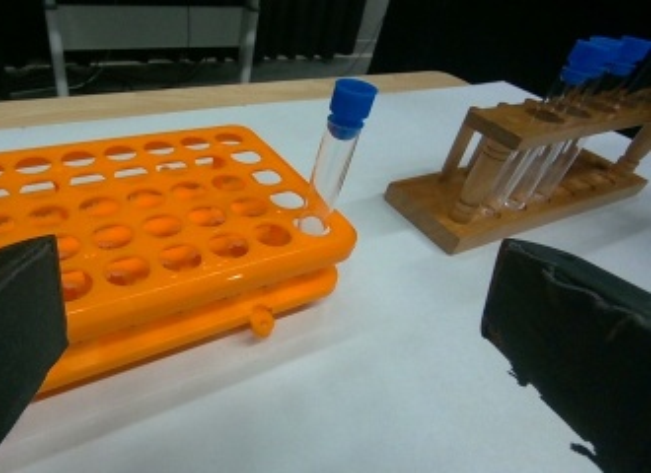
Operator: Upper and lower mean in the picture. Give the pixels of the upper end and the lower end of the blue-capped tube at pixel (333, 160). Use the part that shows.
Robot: (360, 80) and (309, 233)
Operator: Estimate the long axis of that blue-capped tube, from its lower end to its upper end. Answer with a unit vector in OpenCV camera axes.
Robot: x=0.26, y=-0.72, z=-0.65
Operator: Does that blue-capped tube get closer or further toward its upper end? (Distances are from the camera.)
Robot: Closer.
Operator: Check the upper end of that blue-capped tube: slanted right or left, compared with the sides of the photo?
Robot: Right.
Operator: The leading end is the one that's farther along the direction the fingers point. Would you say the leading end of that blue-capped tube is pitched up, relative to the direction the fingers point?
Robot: No.
